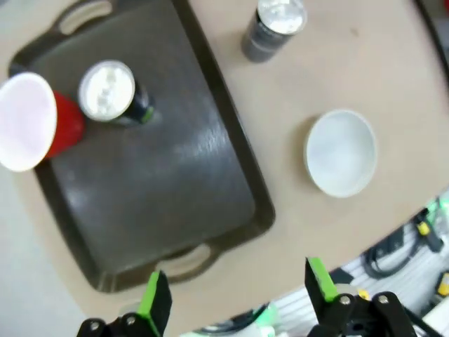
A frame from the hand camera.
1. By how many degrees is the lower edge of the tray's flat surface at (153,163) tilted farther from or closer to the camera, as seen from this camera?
Farther by 5 deg.
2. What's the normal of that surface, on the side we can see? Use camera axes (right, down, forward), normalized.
(0.13, 0.11, -0.99)
